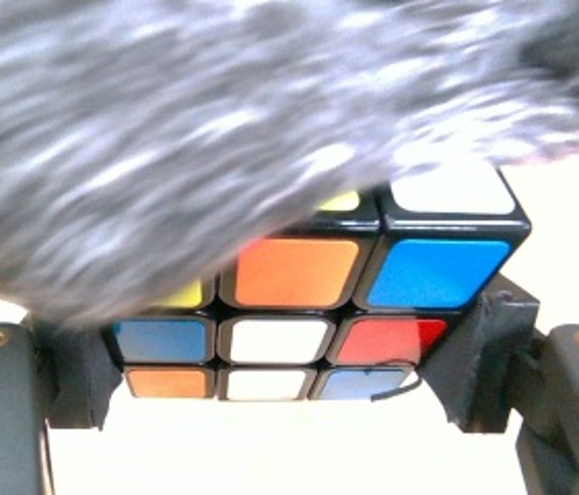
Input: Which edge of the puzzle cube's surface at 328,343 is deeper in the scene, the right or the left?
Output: The right edge.
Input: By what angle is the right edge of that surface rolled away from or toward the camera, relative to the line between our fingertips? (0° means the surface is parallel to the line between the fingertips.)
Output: 1 degree toward the camera.
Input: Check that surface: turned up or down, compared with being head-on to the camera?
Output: Down.
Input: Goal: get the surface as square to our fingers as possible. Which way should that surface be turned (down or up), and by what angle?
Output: Turn it 28 degrees up.
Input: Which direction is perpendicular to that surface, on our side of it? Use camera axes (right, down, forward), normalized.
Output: x=0.10, y=0.71, z=-0.69
